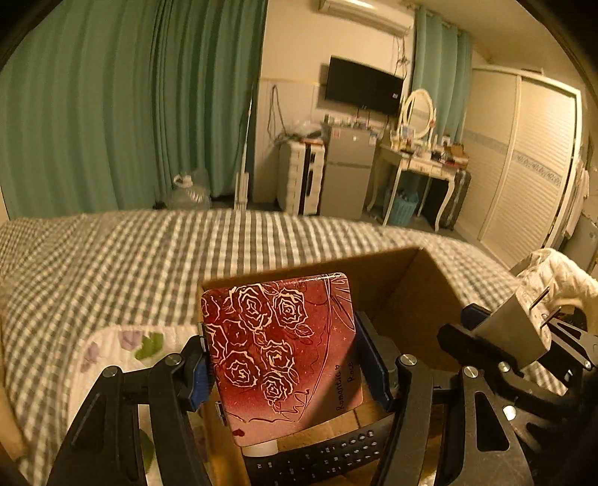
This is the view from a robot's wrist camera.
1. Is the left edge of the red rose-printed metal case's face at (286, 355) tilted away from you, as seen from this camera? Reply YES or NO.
NO
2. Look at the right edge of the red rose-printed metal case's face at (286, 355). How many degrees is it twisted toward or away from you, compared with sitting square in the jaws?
18 degrees away.
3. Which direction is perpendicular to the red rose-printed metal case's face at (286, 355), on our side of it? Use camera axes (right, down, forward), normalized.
(0.36, -0.26, -0.90)
